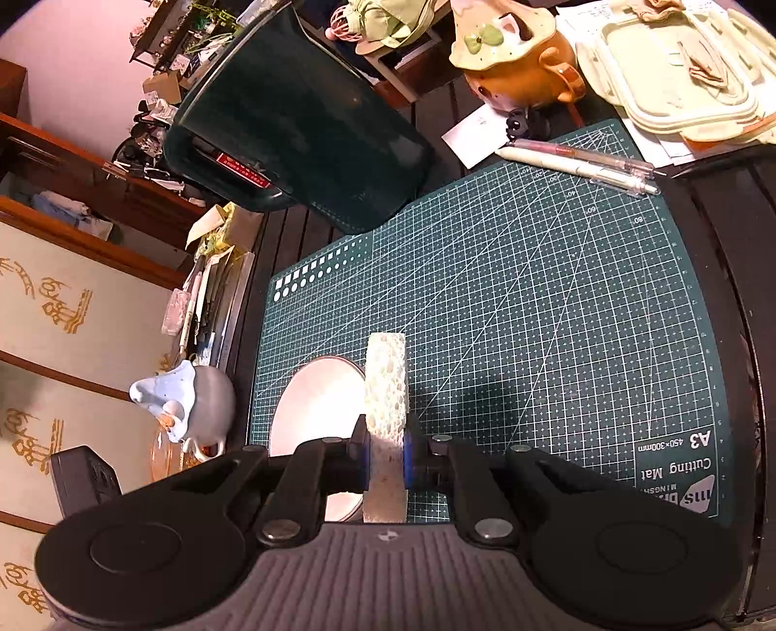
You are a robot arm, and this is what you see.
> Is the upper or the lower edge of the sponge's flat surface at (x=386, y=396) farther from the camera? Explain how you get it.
Normal (right, down, forward): [-0.07, -0.57, -0.82]
Result: upper
